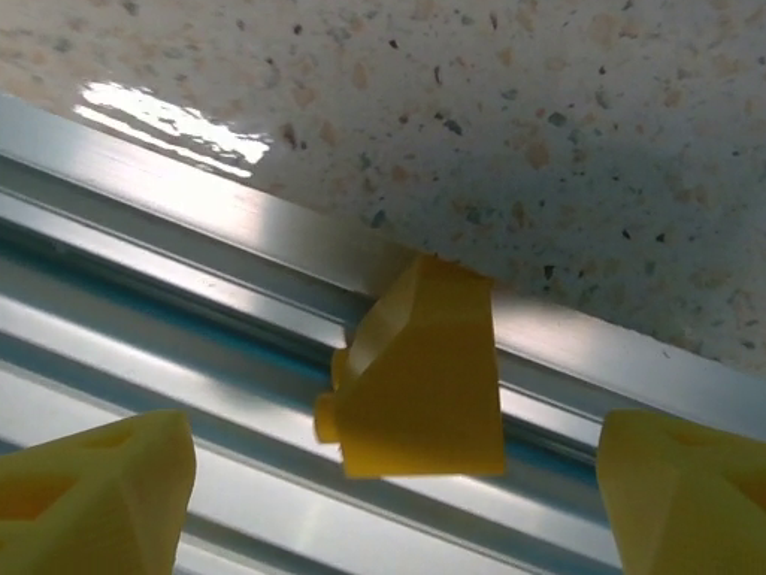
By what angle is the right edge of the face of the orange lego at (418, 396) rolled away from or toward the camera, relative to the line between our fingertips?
Toward by 7°.
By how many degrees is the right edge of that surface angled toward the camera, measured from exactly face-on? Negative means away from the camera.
5
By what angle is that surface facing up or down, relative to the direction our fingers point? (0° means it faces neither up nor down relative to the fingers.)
Up by 12°.
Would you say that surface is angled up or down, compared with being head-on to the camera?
Down.
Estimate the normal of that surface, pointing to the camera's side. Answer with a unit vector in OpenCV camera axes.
[-0.13, 0.35, -0.93]
